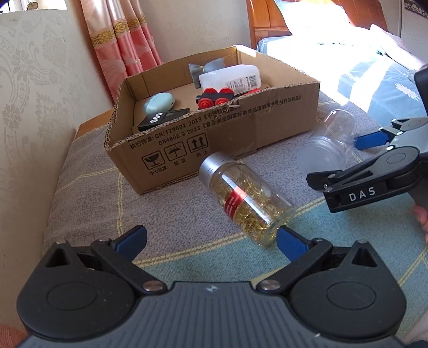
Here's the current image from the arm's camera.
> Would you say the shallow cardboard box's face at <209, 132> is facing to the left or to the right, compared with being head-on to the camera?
to the right
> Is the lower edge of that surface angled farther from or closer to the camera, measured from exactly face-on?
farther from the camera
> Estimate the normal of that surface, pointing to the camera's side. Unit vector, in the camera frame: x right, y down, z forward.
(0.34, 0.67, -0.66)
